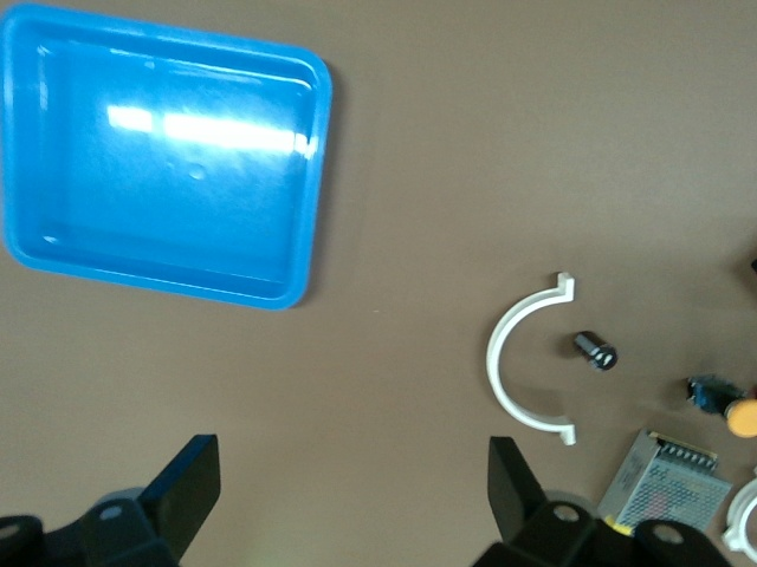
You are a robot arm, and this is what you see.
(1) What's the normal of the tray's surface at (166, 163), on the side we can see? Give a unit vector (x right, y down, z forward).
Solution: (-0.05, 0.21, -0.98)
